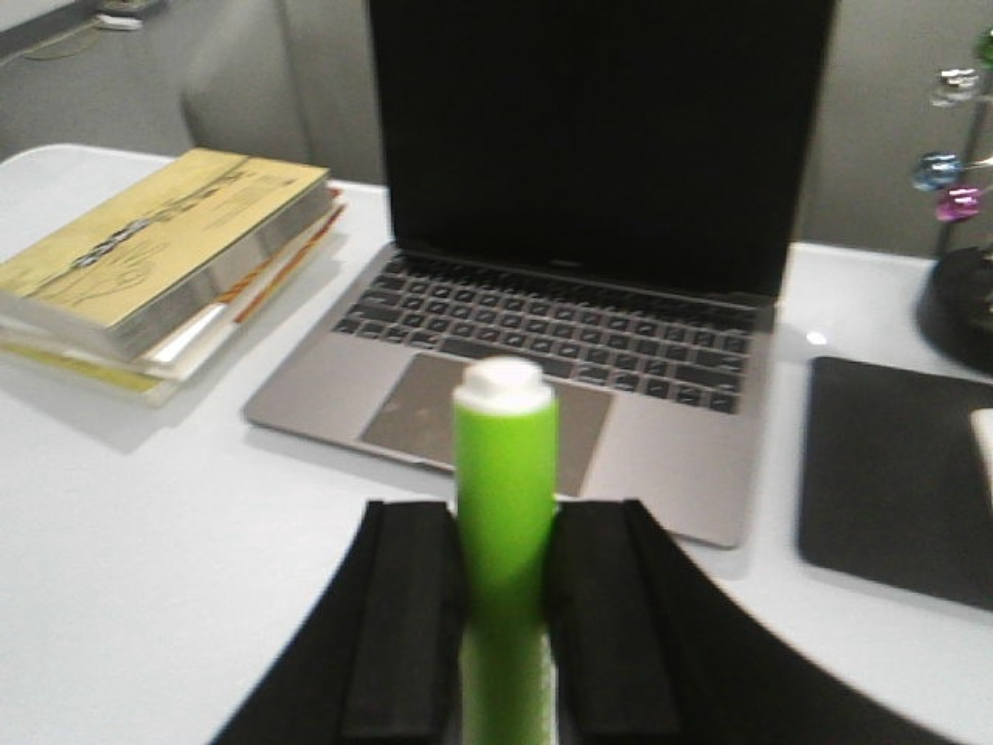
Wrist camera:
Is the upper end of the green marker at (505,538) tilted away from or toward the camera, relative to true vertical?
Away from the camera.
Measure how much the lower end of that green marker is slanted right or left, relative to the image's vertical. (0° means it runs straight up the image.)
0 degrees.
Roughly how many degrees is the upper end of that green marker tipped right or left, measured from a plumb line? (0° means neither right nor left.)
Right by 6 degrees.
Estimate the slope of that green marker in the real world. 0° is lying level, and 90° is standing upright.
67 degrees.
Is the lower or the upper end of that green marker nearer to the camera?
The upper end.
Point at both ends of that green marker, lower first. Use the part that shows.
(506,744) and (504,357)
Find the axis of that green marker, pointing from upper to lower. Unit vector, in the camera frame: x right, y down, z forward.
x=0.01, y=0.94, z=0.34
